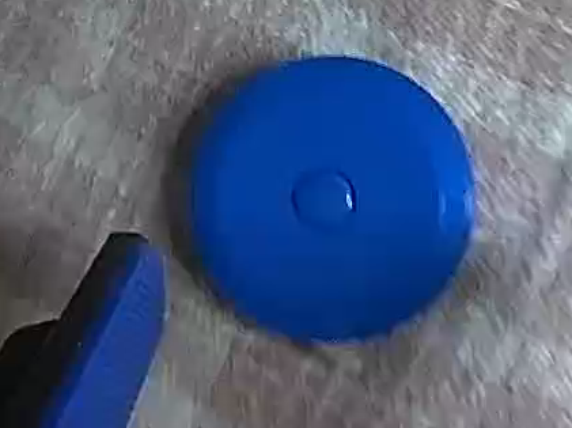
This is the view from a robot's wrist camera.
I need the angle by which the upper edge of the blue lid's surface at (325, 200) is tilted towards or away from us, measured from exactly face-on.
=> Towards us by 1°
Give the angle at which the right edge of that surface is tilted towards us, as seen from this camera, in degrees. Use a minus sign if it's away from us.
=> 13
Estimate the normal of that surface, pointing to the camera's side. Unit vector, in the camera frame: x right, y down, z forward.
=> [-0.26, 0.04, -0.96]
